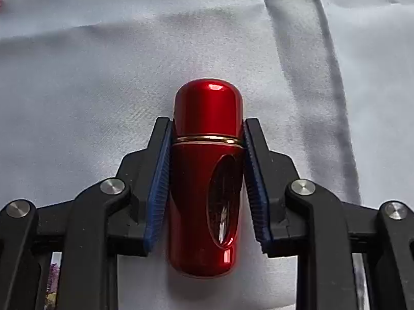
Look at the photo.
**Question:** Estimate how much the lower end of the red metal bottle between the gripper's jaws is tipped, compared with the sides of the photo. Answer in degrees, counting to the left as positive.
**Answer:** 4

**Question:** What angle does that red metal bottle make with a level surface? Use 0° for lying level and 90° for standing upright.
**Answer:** 3 deg.

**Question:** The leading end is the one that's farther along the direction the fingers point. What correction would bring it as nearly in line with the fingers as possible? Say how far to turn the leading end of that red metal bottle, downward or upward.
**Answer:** Turn it 55 deg down.

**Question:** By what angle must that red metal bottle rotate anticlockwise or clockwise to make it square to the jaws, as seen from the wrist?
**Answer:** Turn it 4 deg anticlockwise.

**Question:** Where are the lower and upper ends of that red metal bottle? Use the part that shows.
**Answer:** [198, 277] and [211, 79]

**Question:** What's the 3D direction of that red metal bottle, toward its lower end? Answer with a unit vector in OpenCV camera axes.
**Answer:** (-0.06, 1.00, 0.00)

